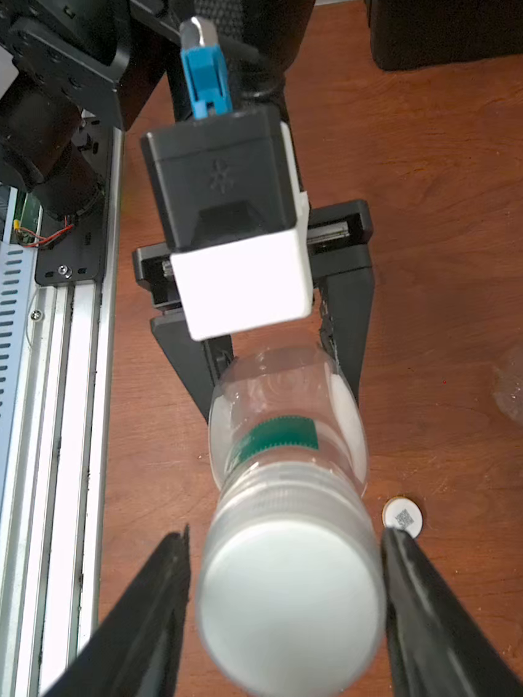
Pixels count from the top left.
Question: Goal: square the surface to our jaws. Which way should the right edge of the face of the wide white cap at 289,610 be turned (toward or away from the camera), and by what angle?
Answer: turn it toward the camera by 2°

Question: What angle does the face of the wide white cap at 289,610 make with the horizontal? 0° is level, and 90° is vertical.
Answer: 22°

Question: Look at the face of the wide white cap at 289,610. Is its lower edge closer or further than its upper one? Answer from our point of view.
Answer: further

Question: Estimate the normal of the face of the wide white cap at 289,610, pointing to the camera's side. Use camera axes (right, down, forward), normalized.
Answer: (-0.04, 0.13, -0.99)

